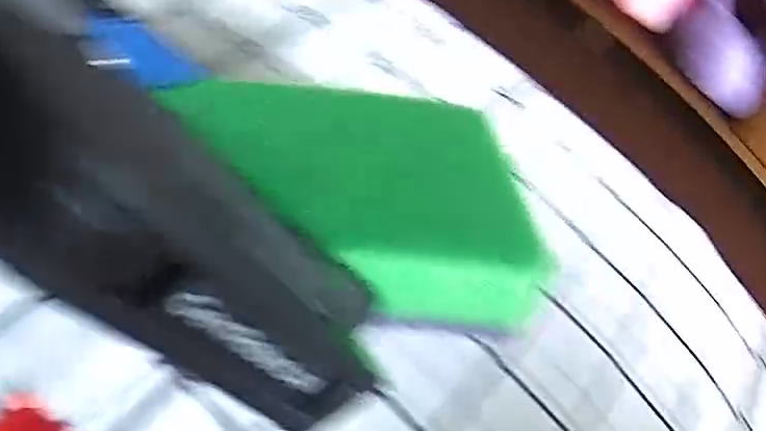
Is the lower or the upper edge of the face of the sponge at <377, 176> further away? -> Upper.
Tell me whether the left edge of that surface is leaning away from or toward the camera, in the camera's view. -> Toward.
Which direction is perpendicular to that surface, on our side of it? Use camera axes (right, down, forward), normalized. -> [0.25, -0.68, -0.69]
